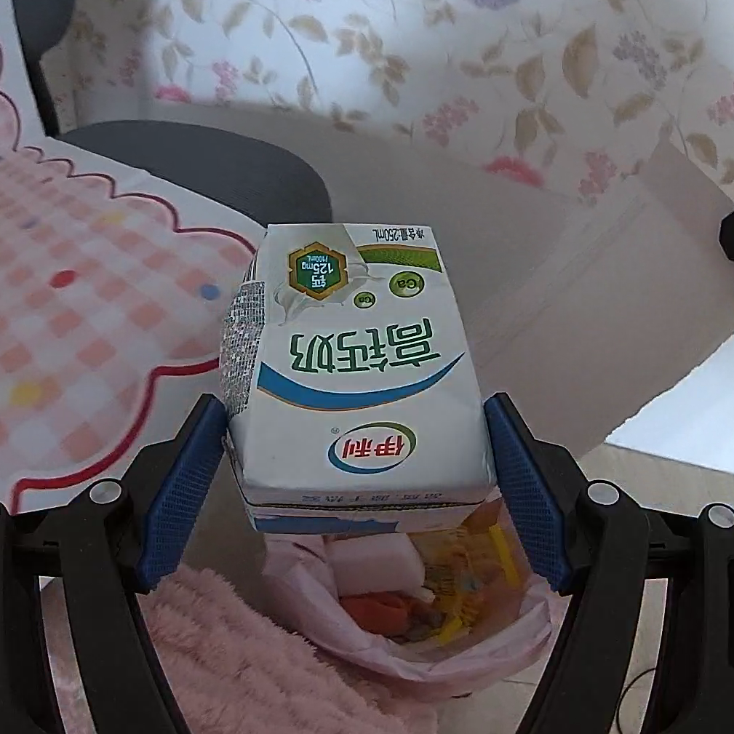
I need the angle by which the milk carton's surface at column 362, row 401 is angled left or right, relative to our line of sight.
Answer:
4° right
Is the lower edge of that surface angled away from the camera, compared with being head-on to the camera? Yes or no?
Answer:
no
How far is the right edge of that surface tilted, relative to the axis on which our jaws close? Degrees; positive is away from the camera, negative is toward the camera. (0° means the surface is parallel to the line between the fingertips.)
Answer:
1
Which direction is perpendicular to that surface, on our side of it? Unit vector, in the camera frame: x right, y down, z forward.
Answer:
(0.06, -0.66, -0.75)
